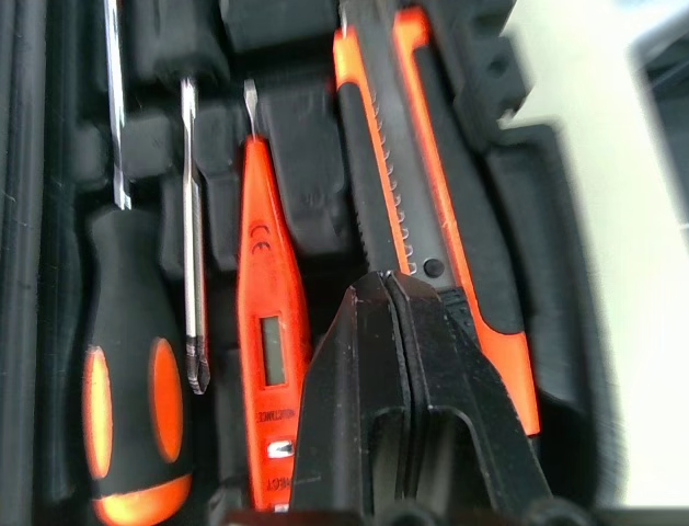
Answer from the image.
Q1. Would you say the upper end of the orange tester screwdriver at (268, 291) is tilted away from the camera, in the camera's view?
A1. Yes

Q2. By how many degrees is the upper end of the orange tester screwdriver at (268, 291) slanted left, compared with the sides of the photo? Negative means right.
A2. 3

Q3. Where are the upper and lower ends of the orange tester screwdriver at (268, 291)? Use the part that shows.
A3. (256, 80) and (282, 510)

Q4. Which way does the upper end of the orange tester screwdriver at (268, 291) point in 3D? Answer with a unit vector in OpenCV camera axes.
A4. (-0.10, -0.96, 0.24)

